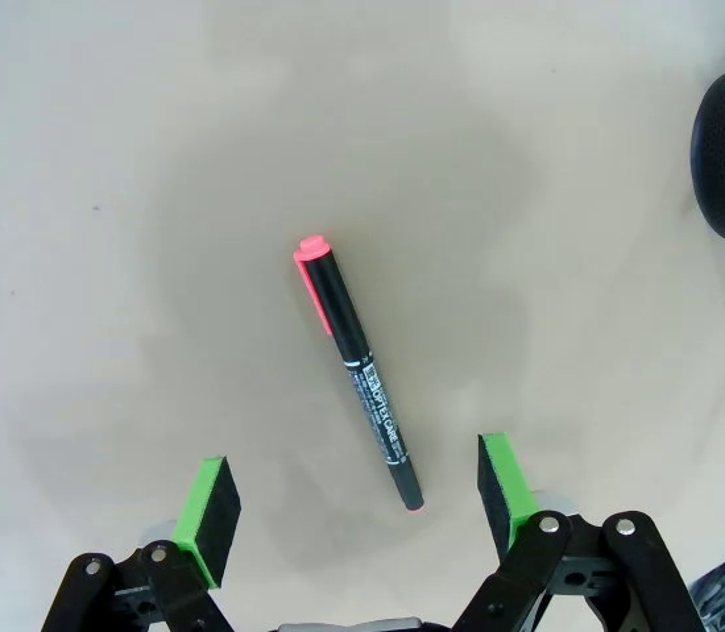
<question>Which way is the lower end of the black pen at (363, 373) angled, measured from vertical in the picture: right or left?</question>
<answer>Right</answer>
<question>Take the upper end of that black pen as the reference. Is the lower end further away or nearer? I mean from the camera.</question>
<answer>Further away</answer>
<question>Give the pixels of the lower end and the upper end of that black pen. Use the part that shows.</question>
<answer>(420, 508) and (305, 239)</answer>
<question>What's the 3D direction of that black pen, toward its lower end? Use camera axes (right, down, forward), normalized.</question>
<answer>(0.34, 0.85, 0.40)</answer>
